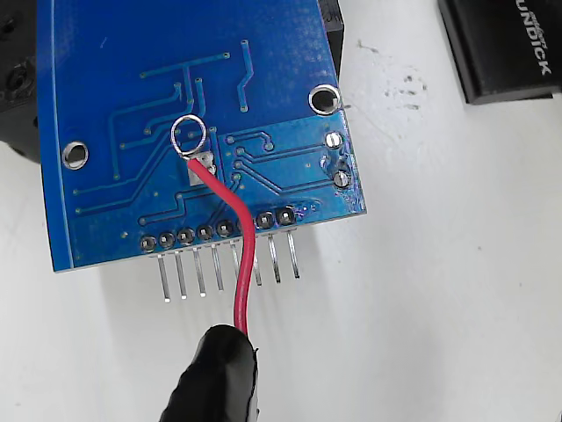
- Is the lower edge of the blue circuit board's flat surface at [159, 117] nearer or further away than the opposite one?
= Nearer.
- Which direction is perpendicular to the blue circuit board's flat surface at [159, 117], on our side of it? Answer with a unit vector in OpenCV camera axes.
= (-0.04, -0.10, -0.99)
